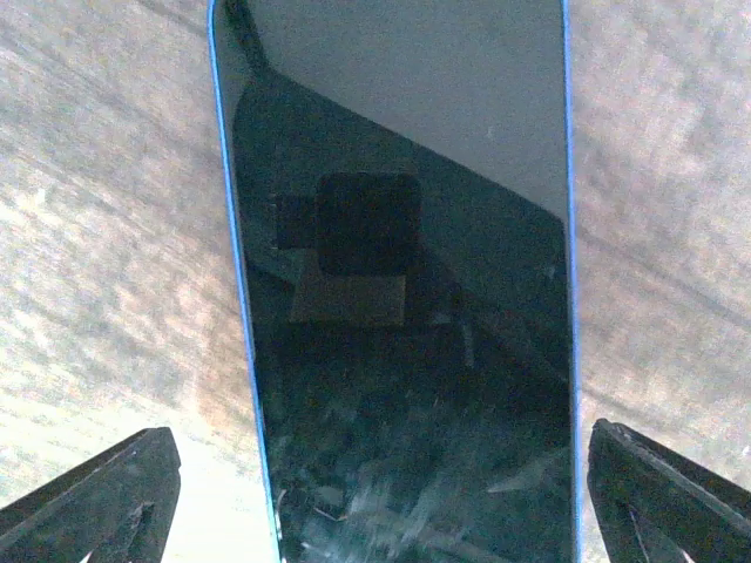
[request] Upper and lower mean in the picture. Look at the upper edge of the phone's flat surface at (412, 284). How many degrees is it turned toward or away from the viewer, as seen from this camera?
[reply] 7° toward
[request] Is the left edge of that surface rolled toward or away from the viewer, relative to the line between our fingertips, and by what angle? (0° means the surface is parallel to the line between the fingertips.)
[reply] 3° toward
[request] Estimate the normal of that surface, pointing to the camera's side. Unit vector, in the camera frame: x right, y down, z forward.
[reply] x=0.03, y=0.11, z=-0.99
